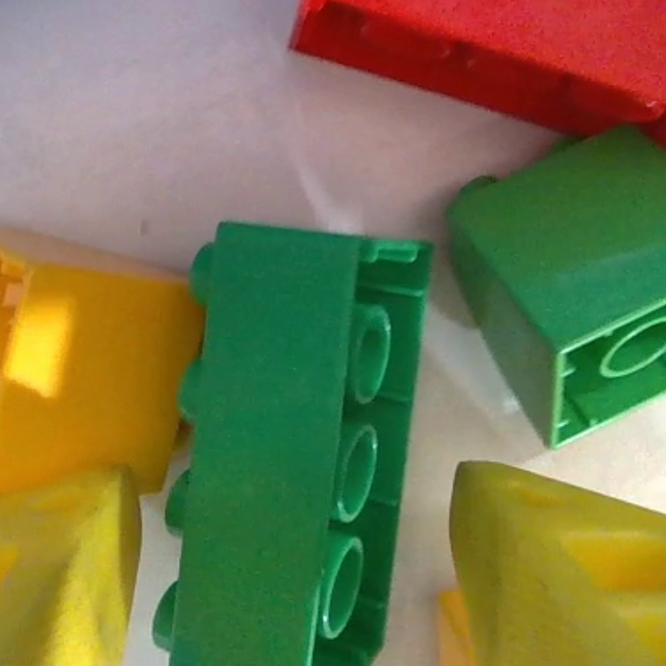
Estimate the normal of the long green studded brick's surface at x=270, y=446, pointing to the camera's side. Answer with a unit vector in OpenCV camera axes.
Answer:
(-0.14, 0.13, -0.98)
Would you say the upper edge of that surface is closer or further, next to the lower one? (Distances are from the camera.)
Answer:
Closer.
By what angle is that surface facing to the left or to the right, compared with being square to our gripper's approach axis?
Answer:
13° left.
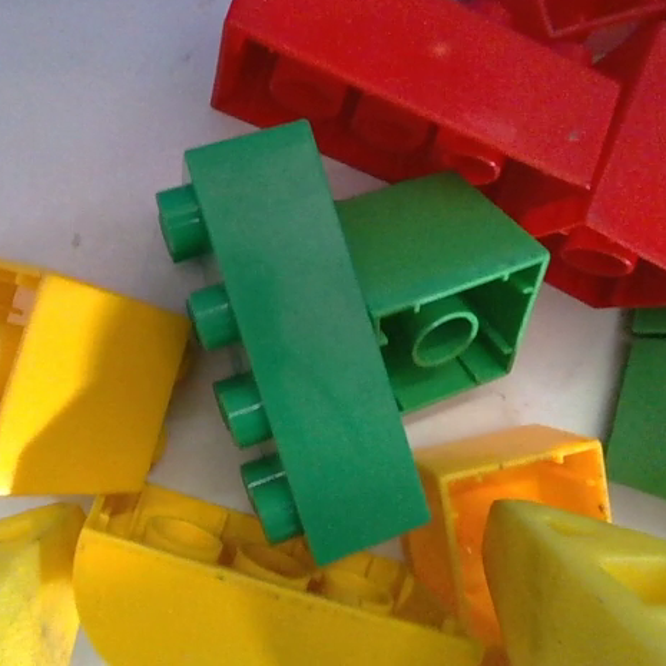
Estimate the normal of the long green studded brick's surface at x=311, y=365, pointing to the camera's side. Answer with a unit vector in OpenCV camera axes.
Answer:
(0.28, 0.03, -0.96)
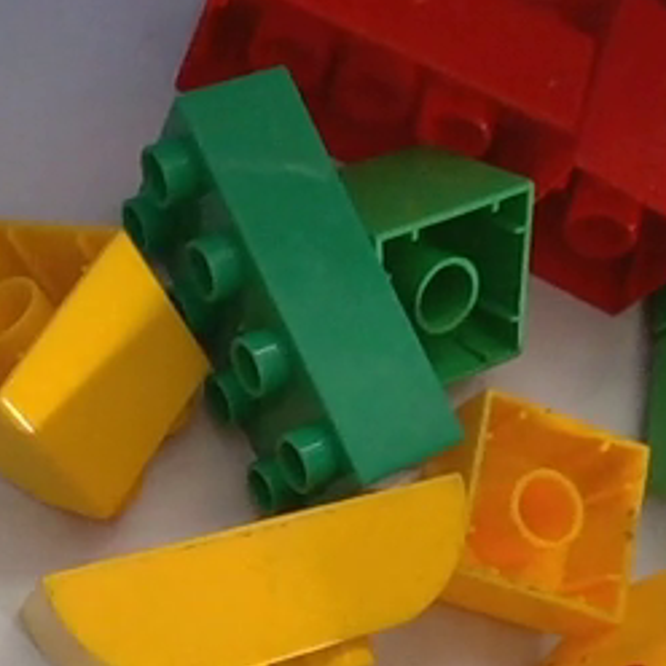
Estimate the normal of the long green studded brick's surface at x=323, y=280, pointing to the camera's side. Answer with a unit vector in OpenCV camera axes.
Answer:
(0.35, -0.37, -0.86)
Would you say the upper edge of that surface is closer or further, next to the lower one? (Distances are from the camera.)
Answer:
Further.
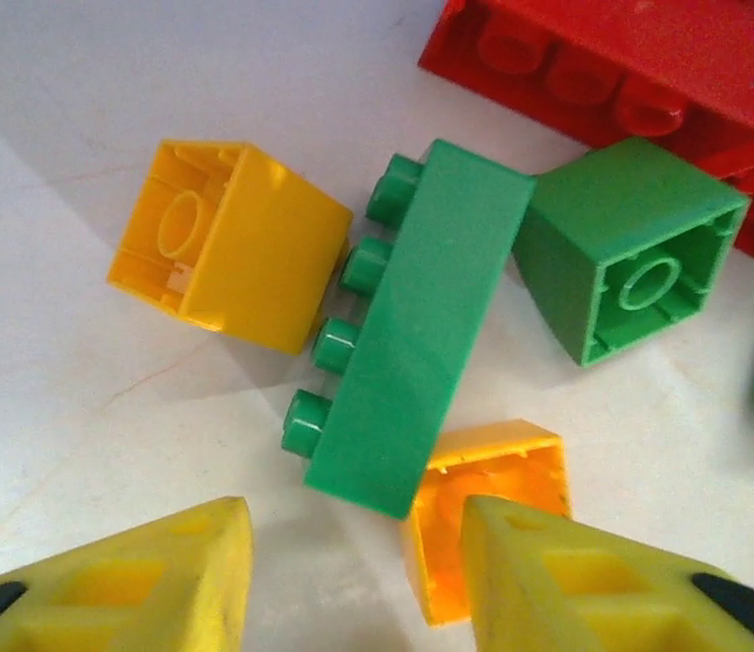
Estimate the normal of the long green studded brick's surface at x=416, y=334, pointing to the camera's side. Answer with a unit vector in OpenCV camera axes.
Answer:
(0.11, 0.01, -0.99)
